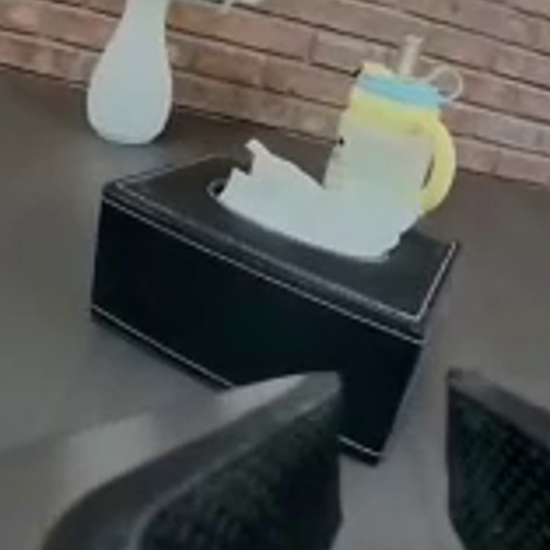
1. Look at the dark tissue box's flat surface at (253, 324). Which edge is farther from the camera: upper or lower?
Lower.
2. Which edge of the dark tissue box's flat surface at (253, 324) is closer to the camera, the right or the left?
Right.
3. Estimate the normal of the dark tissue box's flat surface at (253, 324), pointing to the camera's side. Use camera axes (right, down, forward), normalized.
[-0.45, 0.39, -0.81]
